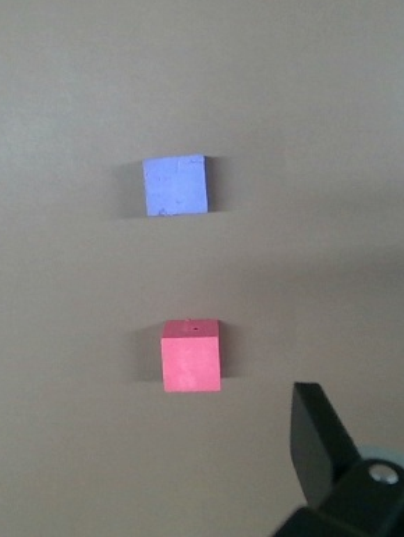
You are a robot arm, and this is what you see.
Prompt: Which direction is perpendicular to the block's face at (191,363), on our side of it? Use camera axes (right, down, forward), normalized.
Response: (-0.03, 0.20, -0.98)

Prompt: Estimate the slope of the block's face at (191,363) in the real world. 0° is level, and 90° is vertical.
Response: 1 deg

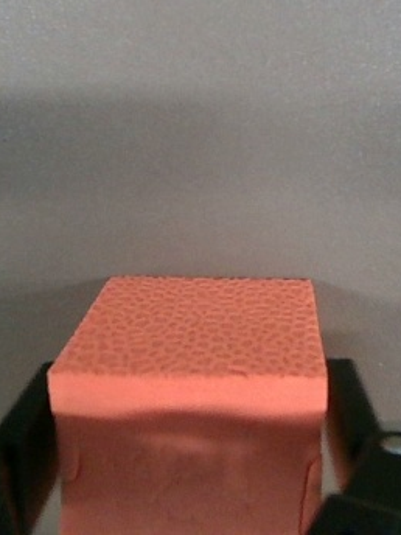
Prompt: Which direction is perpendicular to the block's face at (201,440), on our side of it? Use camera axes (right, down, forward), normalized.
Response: (-0.09, 0.35, -0.93)

